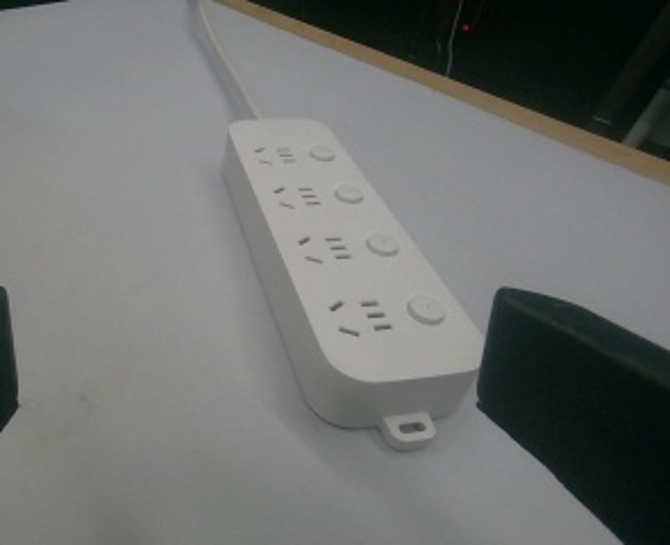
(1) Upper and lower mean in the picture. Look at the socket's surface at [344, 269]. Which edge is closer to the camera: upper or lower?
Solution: Lower.
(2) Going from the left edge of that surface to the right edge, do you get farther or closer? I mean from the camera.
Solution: Farther.
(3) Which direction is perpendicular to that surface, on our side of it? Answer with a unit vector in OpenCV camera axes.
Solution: [0.24, -0.73, -0.64]
